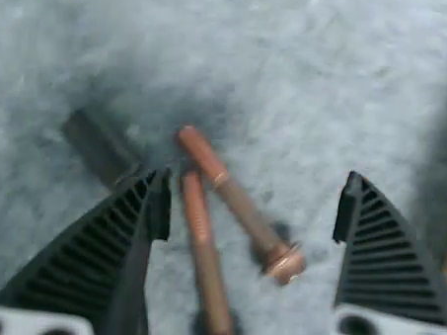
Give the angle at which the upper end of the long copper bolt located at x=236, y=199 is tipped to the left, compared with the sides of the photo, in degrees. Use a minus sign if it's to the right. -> 36
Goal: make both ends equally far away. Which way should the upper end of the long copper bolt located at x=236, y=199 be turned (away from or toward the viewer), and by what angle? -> turn it 7° toward the viewer
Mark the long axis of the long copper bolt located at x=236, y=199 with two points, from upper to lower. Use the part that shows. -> x=183, y=127 and x=293, y=278
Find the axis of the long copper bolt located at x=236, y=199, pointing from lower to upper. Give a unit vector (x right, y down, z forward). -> [-0.59, -0.79, 0.18]
